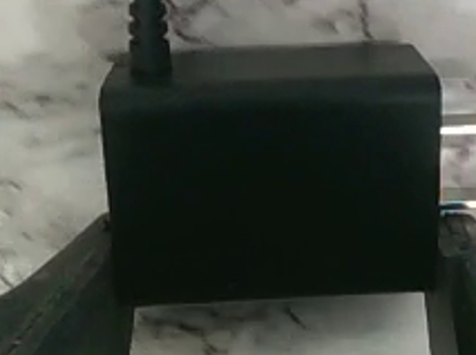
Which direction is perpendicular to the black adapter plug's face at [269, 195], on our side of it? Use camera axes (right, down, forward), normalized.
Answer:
(-0.02, 0.34, -0.94)
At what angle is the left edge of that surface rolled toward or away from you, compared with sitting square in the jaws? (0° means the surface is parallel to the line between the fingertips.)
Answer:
Toward by 5°.
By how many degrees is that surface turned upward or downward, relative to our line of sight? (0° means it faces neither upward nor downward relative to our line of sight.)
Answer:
Down by 21°.
